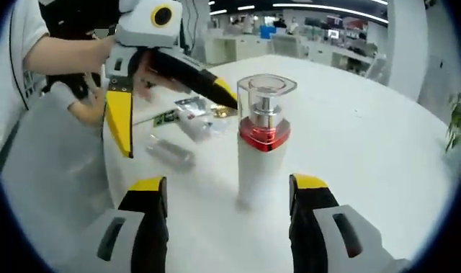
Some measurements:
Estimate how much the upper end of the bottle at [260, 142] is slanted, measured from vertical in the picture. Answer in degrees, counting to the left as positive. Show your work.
Ends: upper [263, 74]; lower [252, 209]
Result: -5
